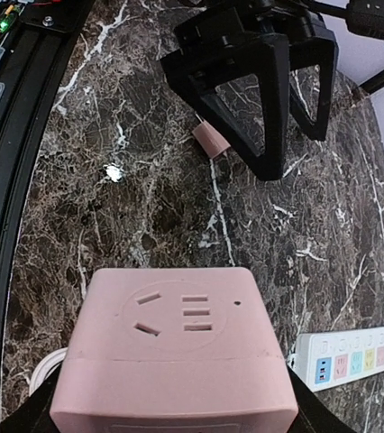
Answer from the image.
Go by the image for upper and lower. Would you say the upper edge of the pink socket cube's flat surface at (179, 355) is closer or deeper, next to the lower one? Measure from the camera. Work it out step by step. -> Normal (right, down, forward): (0.01, -0.90, -0.44)
Result: deeper
